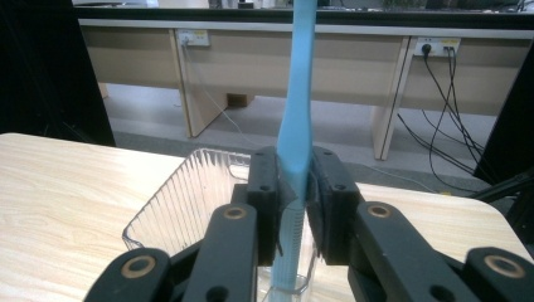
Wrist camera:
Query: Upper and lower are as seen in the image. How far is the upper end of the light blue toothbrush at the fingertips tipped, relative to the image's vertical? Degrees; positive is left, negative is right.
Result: -3
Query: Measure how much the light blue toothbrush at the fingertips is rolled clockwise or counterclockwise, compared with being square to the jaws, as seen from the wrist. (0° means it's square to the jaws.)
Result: 2° clockwise
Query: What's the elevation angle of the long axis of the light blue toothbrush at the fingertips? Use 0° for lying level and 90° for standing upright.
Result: 66°
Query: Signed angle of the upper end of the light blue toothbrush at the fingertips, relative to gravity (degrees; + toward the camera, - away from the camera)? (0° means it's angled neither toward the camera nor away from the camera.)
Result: -24
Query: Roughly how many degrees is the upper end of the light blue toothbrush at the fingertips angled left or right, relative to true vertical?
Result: 0°
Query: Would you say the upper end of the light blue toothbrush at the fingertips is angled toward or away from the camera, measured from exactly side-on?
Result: toward
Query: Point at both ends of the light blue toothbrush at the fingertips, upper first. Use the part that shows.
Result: (x=305, y=0) and (x=289, y=289)
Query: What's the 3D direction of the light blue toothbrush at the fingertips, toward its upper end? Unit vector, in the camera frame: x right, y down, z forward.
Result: (0.04, -0.99, -0.15)
